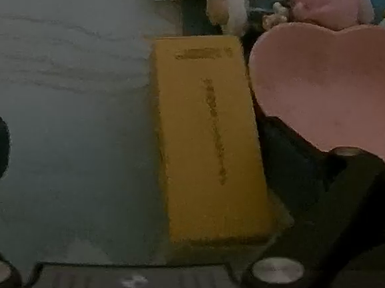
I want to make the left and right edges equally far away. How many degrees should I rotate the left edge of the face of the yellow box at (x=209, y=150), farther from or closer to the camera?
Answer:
turn it 8 degrees farther from the camera
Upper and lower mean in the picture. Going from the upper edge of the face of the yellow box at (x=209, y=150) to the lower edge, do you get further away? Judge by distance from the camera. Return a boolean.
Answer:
false
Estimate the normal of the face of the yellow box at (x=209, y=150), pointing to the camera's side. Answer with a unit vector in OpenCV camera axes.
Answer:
[0.10, -0.31, -0.94]
